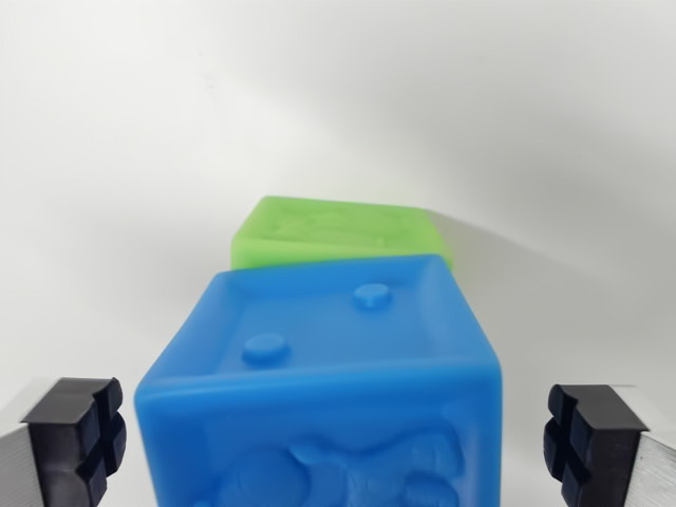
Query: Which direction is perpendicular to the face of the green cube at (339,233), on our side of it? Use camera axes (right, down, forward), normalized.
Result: [0.08, -0.95, -0.31]
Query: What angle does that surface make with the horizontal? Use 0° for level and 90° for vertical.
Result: 88 degrees
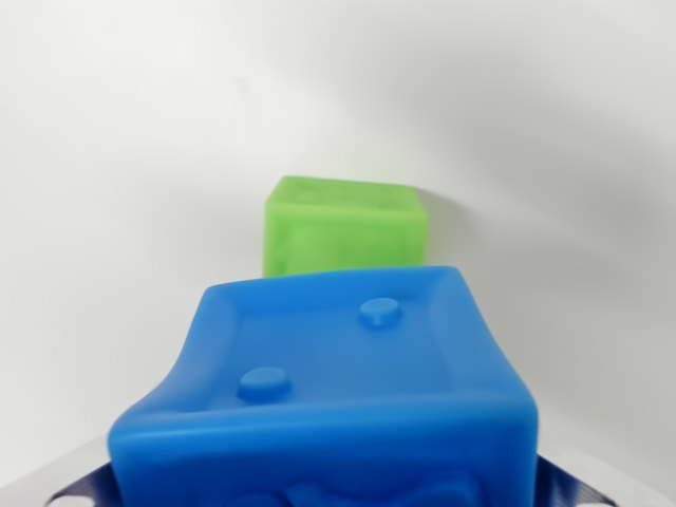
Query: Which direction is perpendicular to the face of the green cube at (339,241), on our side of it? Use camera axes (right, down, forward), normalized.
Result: [-0.01, 0.26, -0.97]
